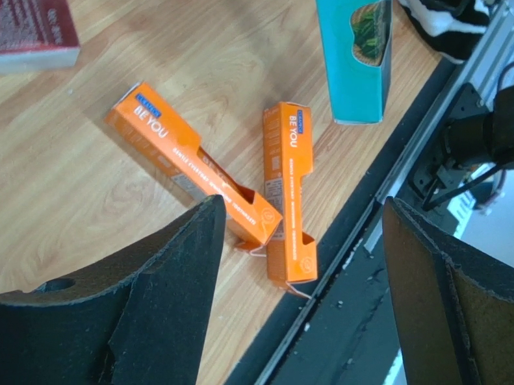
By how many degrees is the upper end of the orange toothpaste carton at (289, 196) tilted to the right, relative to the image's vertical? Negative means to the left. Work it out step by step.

Ends: upper (288, 102); lower (291, 295)
Result: -1

